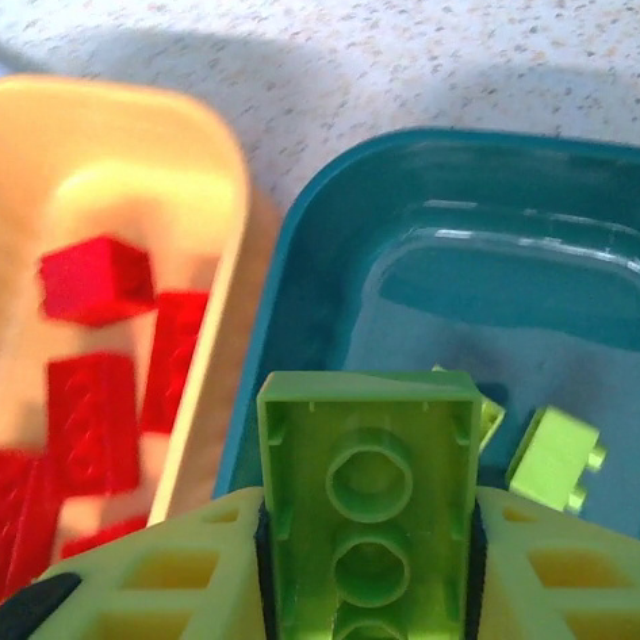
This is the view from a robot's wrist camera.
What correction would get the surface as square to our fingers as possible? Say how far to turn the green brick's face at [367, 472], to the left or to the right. 0 deg
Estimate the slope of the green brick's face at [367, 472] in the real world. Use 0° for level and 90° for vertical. 24 deg
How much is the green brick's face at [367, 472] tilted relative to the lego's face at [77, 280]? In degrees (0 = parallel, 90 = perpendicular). 23 deg
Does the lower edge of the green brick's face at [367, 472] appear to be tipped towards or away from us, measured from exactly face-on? away
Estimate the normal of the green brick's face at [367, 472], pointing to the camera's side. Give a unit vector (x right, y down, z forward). [-0.08, 0.18, -0.98]
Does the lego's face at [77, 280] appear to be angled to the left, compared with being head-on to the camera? yes
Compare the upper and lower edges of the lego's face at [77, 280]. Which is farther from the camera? upper
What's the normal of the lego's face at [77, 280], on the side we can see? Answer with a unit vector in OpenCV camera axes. [-0.31, -0.13, -0.94]
